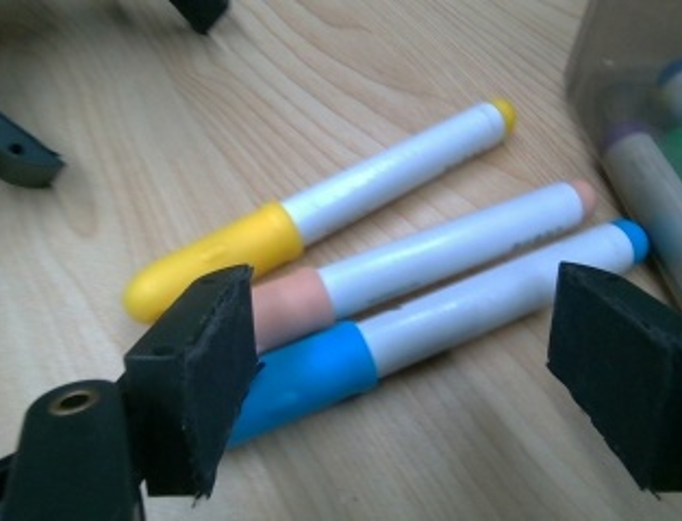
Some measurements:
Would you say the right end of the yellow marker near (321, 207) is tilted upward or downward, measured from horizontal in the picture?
up
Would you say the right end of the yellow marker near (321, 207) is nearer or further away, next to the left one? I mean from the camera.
further away
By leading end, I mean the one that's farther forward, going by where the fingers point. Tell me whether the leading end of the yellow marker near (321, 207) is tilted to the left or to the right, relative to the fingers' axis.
right
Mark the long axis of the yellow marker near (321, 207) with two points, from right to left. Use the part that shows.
(516, 116) and (122, 301)
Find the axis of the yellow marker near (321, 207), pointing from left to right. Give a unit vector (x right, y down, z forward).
x=0.83, y=-0.44, z=0.34
